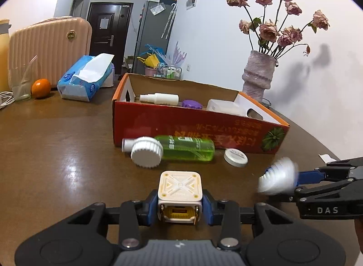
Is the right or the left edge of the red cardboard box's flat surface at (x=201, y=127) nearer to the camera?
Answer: The left edge.
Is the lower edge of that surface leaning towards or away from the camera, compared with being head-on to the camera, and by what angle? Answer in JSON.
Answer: {"direction": "away", "degrees": 32}
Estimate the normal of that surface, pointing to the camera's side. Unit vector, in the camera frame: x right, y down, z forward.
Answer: (0.20, 0.53, -0.82)
